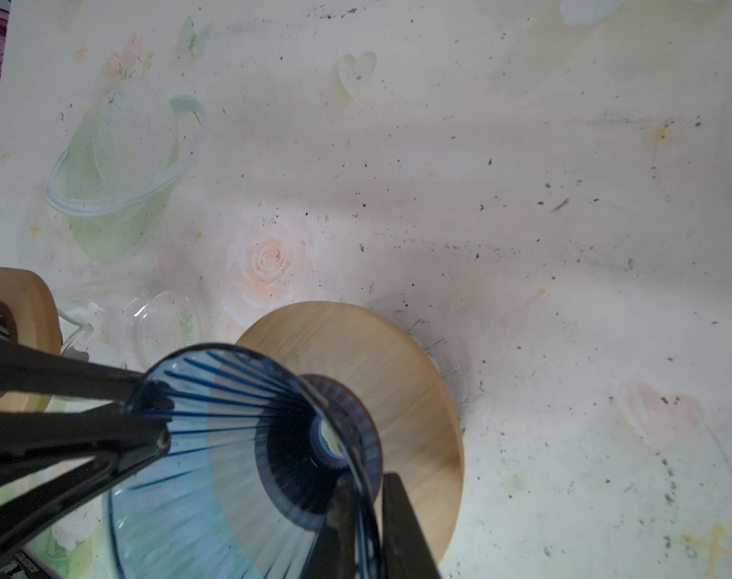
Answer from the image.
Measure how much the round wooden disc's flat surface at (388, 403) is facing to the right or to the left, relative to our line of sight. 17° left
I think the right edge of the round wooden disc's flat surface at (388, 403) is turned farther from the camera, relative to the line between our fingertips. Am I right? No
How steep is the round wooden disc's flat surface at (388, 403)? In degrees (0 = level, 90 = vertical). 2°
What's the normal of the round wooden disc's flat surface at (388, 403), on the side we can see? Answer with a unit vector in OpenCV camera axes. x=-0.35, y=-0.09, z=-0.93
